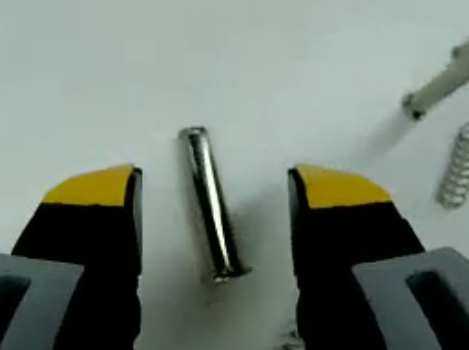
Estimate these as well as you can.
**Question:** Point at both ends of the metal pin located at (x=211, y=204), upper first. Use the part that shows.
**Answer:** (x=193, y=127) and (x=230, y=279)

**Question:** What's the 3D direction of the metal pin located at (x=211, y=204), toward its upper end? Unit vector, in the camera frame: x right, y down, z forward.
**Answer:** (-0.24, -0.96, 0.17)

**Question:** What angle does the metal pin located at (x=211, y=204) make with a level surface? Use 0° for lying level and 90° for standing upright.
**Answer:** 2 degrees.

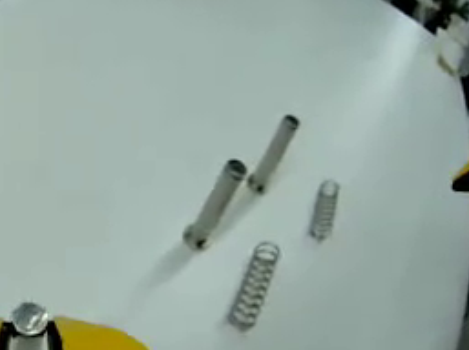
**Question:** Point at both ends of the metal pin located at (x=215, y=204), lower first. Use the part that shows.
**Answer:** (x=190, y=247) and (x=239, y=161)

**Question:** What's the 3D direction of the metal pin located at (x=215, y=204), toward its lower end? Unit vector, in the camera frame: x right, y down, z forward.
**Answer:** (-0.39, 0.69, 0.62)

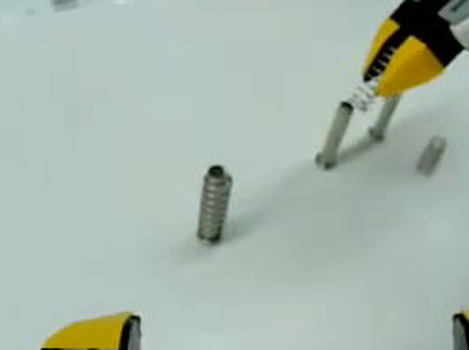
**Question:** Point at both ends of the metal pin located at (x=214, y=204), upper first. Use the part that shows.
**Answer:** (x=221, y=165) and (x=207, y=243)

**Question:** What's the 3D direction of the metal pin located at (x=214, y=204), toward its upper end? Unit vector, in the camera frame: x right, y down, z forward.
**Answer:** (0.15, -0.70, -0.69)

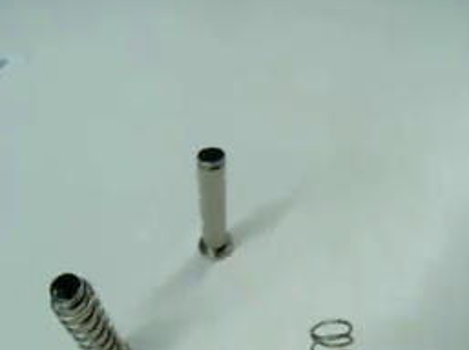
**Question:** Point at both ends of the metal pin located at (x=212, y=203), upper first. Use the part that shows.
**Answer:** (x=210, y=148) and (x=216, y=259)

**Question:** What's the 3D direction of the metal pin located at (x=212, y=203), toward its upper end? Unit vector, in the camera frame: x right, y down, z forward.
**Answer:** (0.01, -0.73, -0.68)

